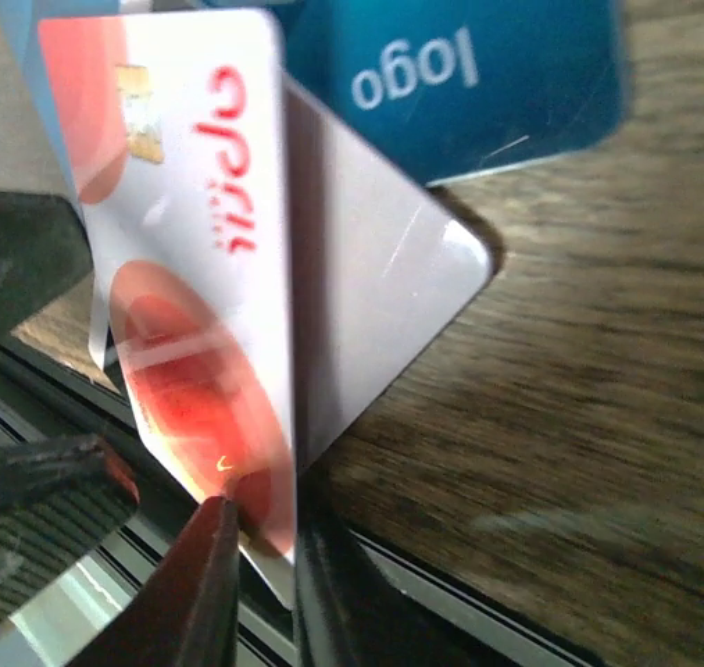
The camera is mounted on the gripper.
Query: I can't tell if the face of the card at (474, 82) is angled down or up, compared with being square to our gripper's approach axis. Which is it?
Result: Down
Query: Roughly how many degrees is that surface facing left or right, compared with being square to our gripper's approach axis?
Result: 43 degrees left
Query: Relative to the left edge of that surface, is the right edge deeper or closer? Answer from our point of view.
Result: Closer
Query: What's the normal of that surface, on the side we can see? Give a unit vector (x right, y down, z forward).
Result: (-0.57, 0.44, -0.70)
